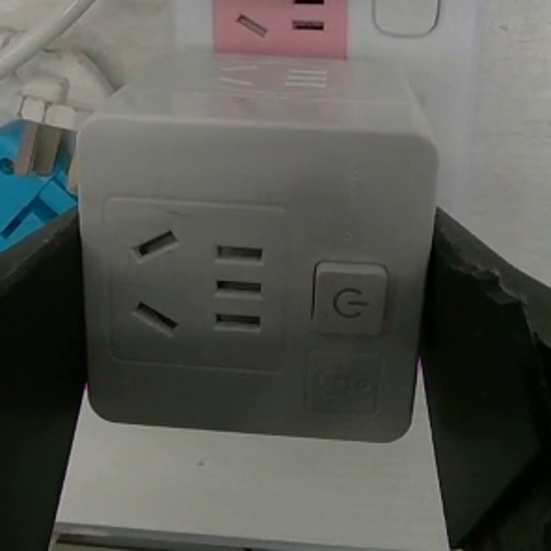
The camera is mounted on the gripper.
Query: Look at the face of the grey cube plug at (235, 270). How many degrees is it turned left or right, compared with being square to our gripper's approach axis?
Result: 5° left
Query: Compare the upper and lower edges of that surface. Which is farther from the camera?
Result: lower
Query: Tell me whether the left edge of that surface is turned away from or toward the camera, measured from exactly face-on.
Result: away
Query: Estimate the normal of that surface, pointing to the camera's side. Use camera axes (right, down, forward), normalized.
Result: x=-0.09, y=0.41, z=-0.91
